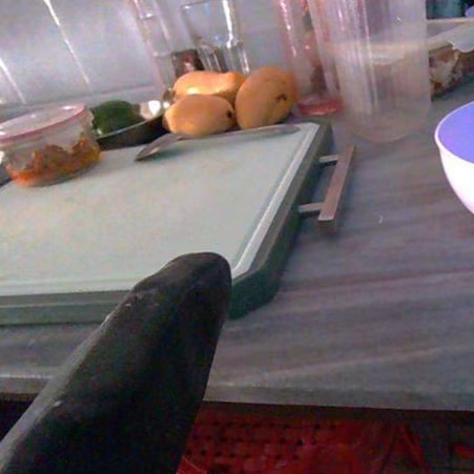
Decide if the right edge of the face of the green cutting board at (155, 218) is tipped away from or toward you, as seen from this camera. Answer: Toward.
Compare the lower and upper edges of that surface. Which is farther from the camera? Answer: Upper.
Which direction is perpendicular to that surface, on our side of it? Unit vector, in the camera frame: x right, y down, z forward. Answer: (-0.30, -0.83, -0.47)
